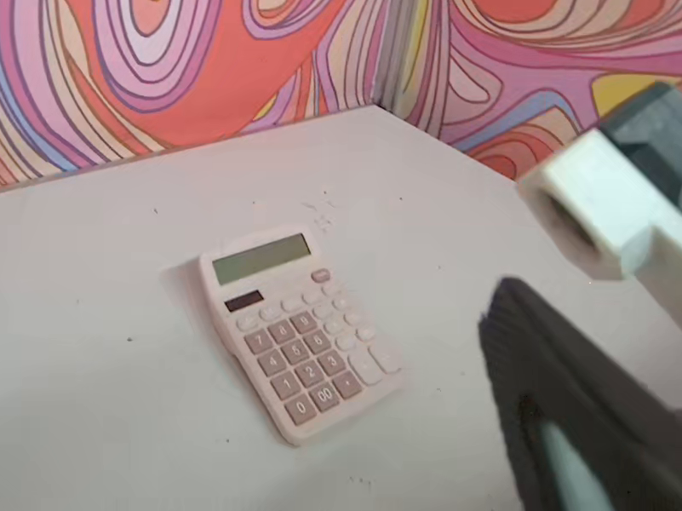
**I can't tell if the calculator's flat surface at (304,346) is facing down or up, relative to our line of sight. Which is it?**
up

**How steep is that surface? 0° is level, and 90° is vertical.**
8°

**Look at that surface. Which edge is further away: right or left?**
the right edge

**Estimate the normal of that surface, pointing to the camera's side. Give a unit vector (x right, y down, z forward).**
(0.29, -0.72, -0.63)

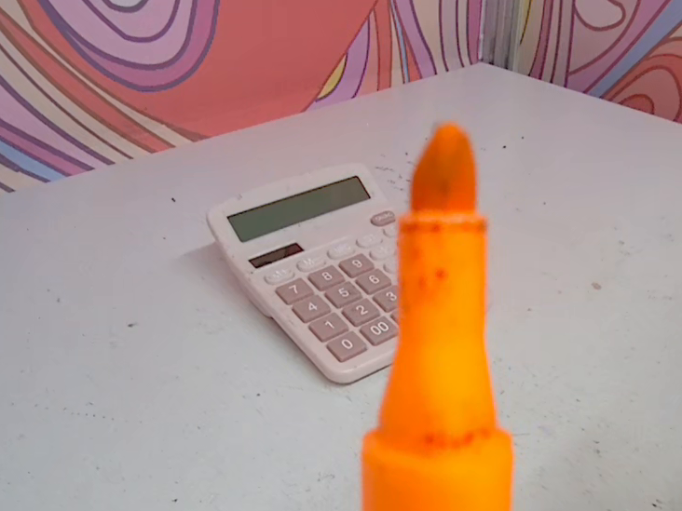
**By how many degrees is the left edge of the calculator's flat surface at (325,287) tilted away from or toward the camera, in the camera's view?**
0°

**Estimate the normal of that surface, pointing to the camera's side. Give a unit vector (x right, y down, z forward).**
(0.02, -0.82, -0.58)

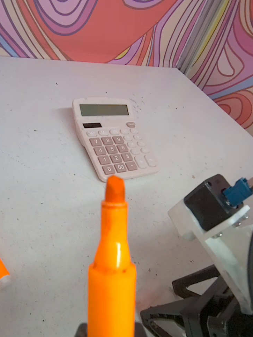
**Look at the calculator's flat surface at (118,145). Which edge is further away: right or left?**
the right edge

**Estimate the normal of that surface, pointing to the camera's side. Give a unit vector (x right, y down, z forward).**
(0.41, -0.60, -0.69)

